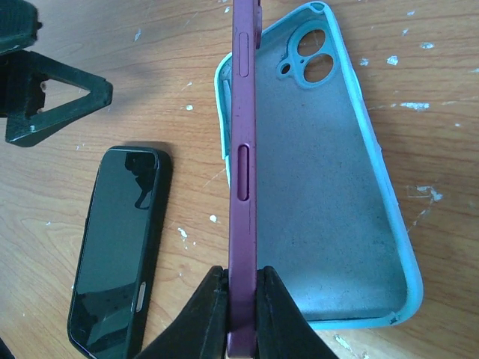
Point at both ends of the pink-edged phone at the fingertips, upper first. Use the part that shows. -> column 242, row 0 and column 243, row 357
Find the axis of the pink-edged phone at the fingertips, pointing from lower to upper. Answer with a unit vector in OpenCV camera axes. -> [0.00, -0.96, 0.27]
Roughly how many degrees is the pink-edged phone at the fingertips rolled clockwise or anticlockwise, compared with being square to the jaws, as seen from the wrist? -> 1 degree clockwise
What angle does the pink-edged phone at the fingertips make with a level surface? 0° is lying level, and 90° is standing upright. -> 4 degrees
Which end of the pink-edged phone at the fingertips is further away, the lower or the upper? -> upper
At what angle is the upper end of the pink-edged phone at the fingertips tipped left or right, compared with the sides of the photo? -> 0 degrees
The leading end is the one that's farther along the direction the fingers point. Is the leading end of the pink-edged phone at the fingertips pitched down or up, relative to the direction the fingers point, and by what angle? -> 47 degrees up
